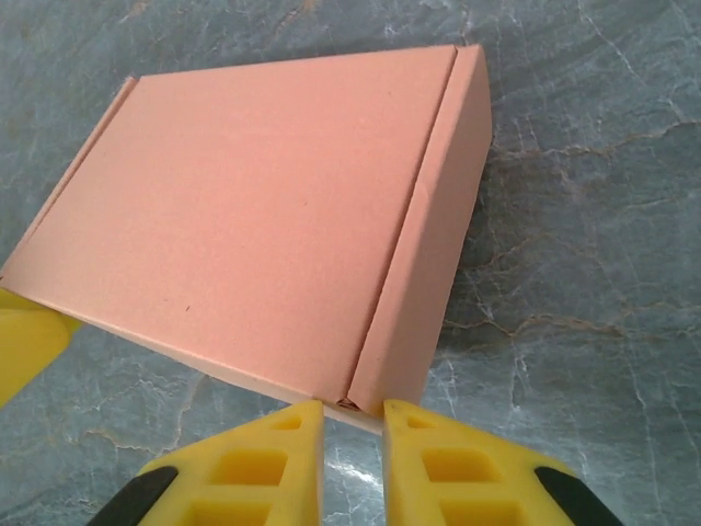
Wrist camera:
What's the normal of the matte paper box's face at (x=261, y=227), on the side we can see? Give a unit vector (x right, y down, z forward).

x=-0.38, y=-0.40, z=-0.84

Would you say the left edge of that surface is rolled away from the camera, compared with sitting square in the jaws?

Yes.

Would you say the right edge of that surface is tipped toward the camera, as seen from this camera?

Yes.

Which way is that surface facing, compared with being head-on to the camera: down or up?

Up.

